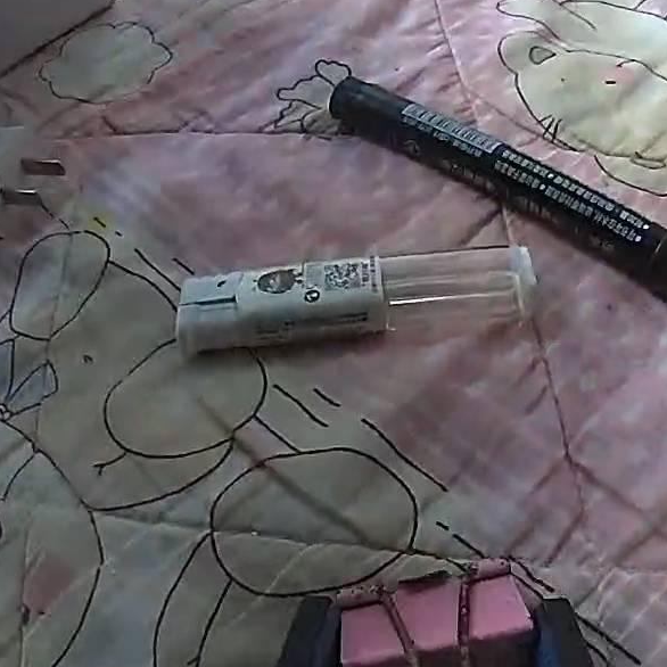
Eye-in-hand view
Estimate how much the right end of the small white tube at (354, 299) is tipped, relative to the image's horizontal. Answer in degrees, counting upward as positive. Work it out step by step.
Ends: right (535, 282); left (174, 322)
Result: 6
